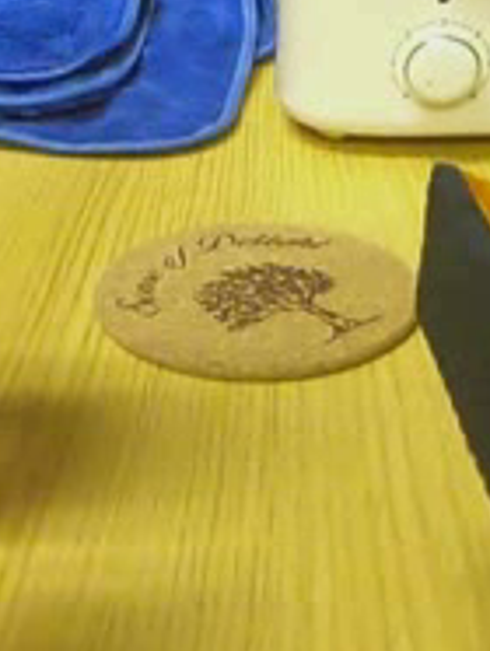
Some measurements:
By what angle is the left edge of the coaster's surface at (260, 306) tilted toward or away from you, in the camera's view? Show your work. Normal (right, down, forward): (0.00, -0.79, -0.61)
Result: toward by 1°
